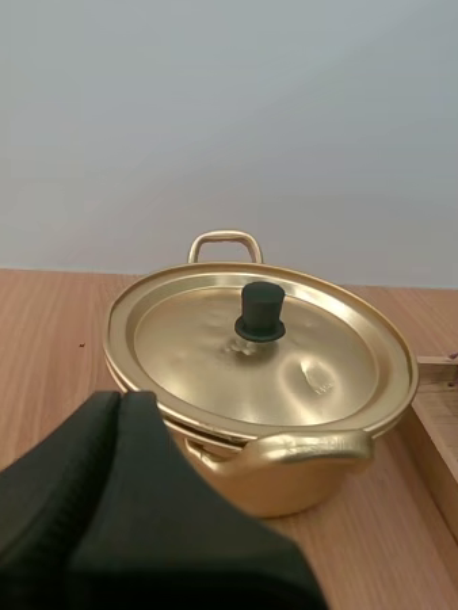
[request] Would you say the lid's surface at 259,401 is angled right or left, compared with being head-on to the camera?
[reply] right
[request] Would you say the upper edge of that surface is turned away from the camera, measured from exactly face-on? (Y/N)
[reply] Y
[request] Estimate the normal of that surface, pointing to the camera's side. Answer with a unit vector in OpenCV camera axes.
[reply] (0.13, -0.85, -0.51)
